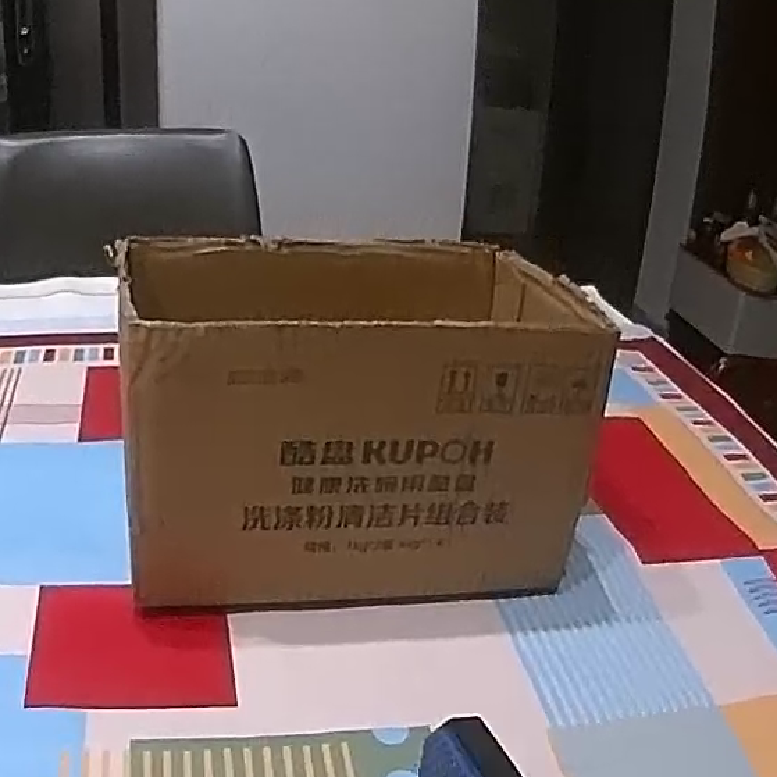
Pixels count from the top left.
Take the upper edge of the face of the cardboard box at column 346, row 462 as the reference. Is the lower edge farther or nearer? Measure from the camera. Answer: farther
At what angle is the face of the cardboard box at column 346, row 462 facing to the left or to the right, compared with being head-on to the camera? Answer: right by 14°
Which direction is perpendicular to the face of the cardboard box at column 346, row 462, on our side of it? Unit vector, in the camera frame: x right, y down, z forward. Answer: [0.26, 0.42, -0.87]
